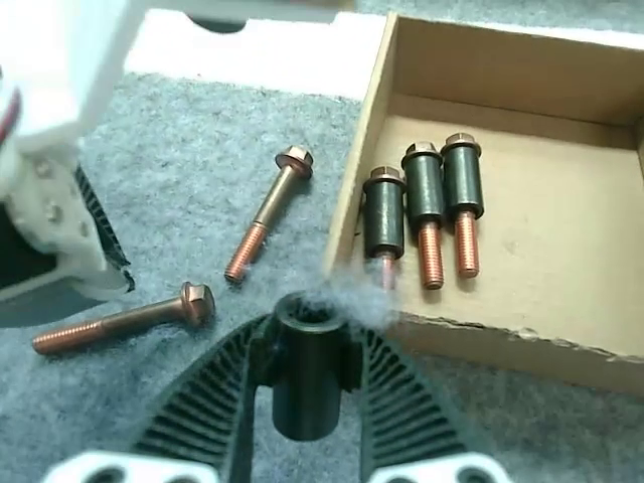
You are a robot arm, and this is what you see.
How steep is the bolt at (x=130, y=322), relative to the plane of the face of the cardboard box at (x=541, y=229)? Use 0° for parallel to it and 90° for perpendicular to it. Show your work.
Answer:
Ends: right (x=214, y=299); left (x=33, y=348)
Axis, left to right (right, down, forward): x=0.96, y=-0.26, z=-0.01
Other normal: x=-0.03, y=-0.48, z=-0.87
Result: 6 deg
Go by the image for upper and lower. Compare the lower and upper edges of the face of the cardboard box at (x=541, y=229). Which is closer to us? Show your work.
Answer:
Normal (right, down, forward): x=-0.03, y=-0.48, z=-0.87
Result: Lower
